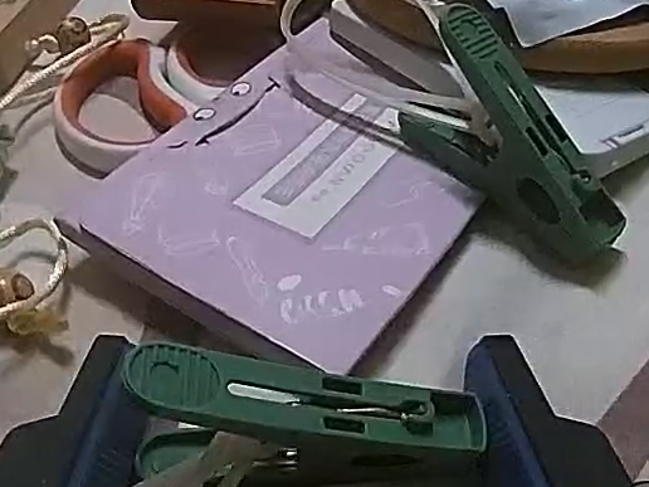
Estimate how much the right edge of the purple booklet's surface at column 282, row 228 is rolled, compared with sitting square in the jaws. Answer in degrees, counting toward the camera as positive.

1

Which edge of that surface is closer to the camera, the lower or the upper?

The lower edge

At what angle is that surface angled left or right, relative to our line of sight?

3° left

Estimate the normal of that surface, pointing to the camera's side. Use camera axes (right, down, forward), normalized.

(0.00, -0.72, -0.69)

